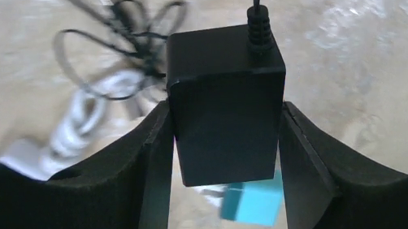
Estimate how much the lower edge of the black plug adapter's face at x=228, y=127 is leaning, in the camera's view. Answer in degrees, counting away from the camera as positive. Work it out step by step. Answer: Normal (right, down, forward): (0.00, 0.70, -0.71)
Result: 47
